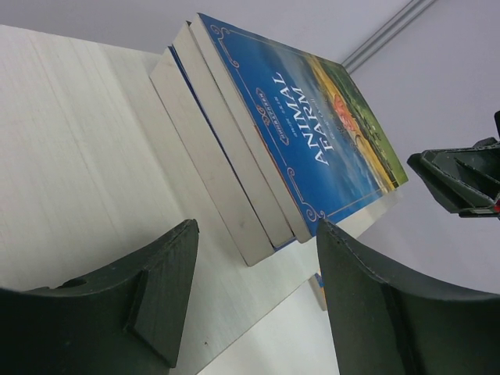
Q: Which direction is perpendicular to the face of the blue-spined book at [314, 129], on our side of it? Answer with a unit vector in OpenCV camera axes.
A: (0.64, -0.43, -0.64)
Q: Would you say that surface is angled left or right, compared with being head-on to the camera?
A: Right.
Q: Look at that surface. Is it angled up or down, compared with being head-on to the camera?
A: Up.
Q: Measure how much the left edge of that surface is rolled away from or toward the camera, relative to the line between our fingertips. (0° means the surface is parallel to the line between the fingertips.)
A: Toward by 41 degrees.
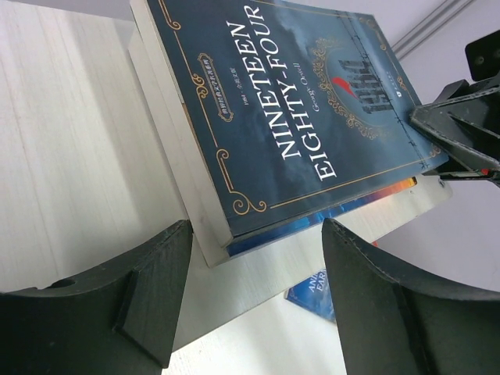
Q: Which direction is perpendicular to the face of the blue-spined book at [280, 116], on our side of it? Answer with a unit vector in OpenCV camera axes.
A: (0.50, -0.33, -0.80)
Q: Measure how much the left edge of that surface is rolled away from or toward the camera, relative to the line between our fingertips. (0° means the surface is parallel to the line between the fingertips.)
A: Toward by 32 degrees.
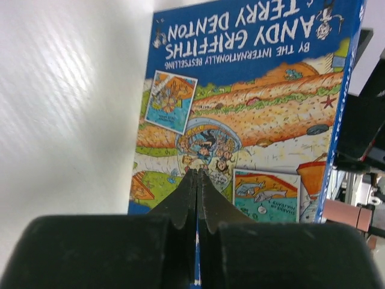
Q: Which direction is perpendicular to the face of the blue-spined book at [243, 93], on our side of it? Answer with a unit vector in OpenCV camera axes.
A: (-0.49, 0.02, -0.87)
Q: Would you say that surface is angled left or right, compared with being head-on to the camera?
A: Left.
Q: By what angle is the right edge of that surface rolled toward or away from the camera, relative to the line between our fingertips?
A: Toward by 27 degrees.
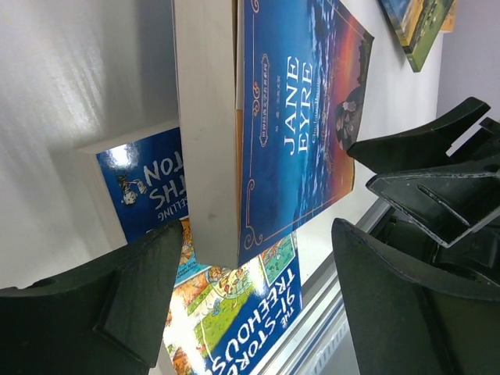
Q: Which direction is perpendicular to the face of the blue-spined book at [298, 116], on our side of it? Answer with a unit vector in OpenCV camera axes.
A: (0.85, 0.13, -0.52)
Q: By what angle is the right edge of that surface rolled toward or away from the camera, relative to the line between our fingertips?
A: Away by 60 degrees.
